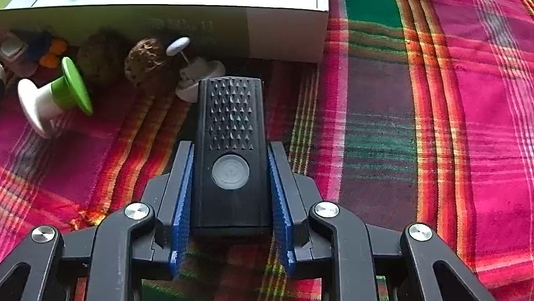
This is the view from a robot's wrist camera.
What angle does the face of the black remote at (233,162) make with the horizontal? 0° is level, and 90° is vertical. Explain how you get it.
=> Normal (right, down, forward): (0.01, -0.40, -0.92)
Up: (-0.01, -0.43, -0.90)
Result: 2 degrees
